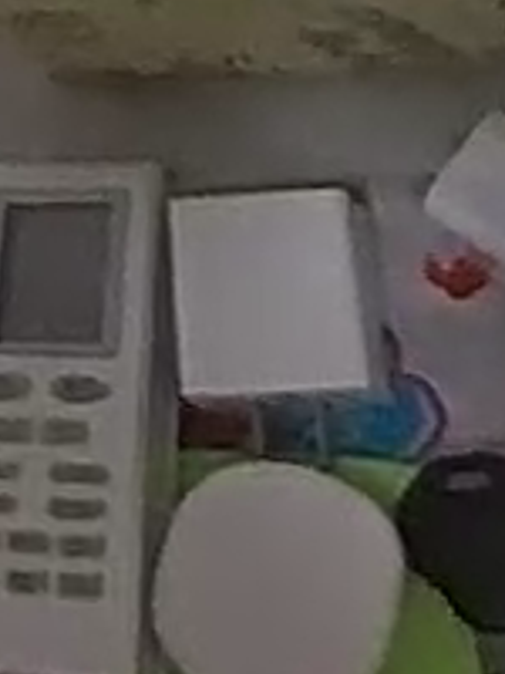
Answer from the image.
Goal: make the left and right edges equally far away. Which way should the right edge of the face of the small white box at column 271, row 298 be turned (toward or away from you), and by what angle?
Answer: Turn it away from me by 16°.
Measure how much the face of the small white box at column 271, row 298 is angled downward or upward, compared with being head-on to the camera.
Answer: Upward by 14°.
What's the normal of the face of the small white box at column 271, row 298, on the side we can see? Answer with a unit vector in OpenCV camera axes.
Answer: [-0.28, -0.21, -0.94]
